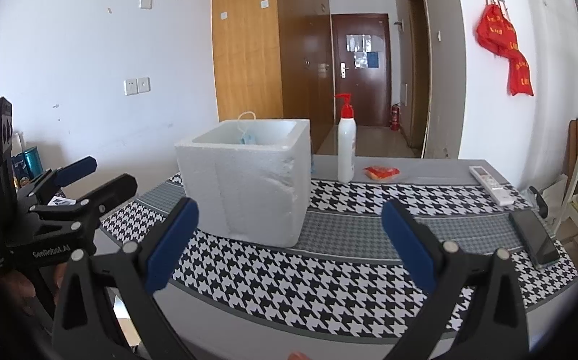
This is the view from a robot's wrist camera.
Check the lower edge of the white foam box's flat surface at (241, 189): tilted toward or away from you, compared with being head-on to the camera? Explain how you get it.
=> Normal (right, down, forward): x=-0.20, y=0.46, z=-0.86
Result: Away.
